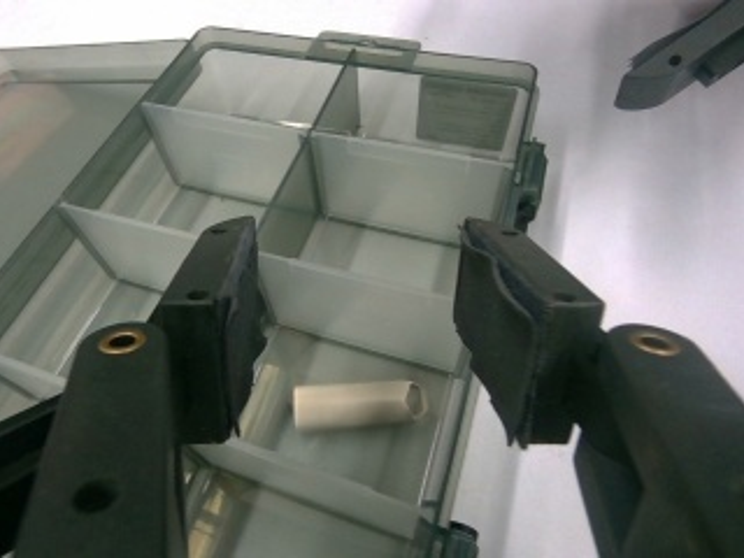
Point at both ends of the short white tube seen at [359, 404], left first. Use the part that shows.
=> [293, 409] and [425, 400]
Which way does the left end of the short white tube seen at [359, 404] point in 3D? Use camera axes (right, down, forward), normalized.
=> (-1.00, 0.08, -0.03)
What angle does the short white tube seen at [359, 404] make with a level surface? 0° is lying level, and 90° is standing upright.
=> 1 degree
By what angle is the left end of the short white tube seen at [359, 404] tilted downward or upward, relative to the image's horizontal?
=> 4 degrees down
